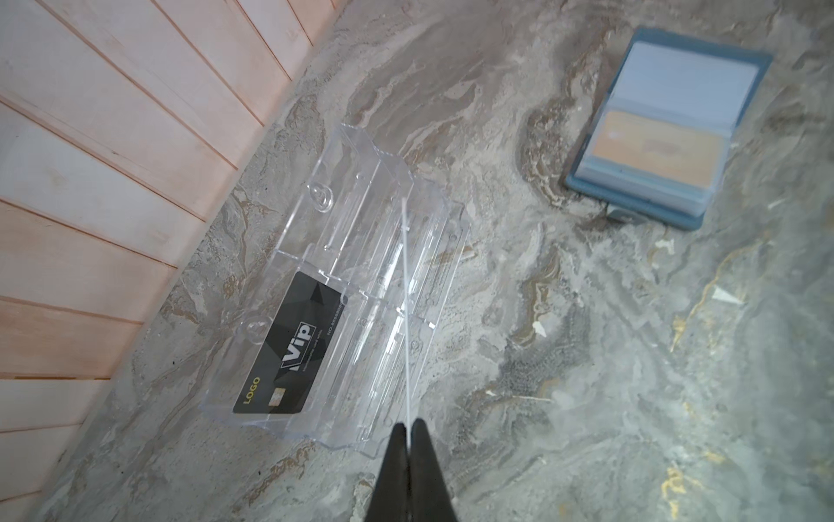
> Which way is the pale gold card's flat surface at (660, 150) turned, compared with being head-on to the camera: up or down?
Up
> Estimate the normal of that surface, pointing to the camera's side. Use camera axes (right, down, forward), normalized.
(-0.14, -0.42, -0.90)
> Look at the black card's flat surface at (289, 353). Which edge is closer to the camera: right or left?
Left
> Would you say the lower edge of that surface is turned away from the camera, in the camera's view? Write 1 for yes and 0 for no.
1
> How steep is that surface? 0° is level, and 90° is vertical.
79°
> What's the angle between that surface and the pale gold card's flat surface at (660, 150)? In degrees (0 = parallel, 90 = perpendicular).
78°
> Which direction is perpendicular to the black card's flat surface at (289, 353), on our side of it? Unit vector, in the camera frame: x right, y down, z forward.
(0.85, 0.23, -0.47)
